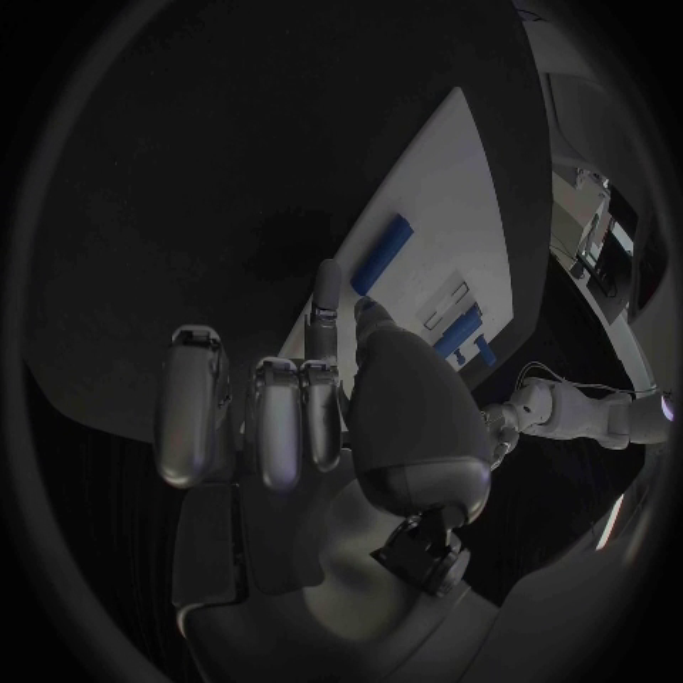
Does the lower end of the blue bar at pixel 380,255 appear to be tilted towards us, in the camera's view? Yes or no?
no
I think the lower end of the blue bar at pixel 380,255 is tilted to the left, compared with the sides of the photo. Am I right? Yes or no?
yes
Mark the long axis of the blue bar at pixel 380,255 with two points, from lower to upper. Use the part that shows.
354,289 and 406,219
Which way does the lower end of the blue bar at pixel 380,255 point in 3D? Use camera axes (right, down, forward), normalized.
[-0.61, 0.61, 0.51]
